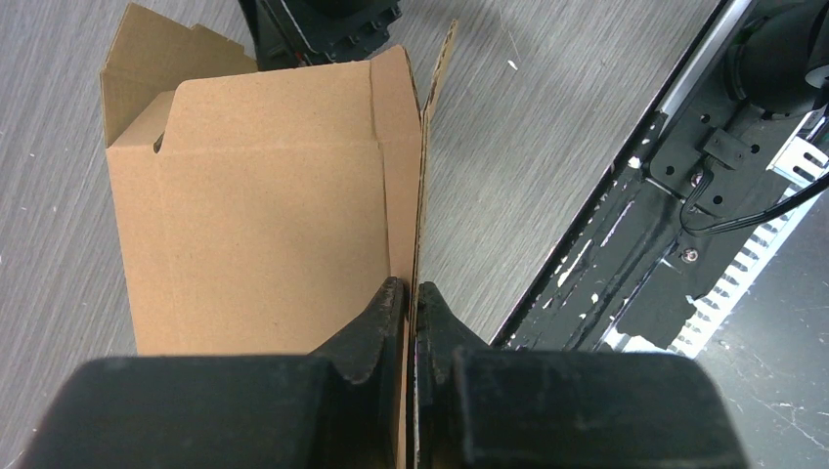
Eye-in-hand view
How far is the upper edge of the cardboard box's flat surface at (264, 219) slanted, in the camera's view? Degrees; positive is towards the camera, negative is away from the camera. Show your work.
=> Normal (right, down, forward): x=-0.22, y=0.08, z=-0.97
Result: 3
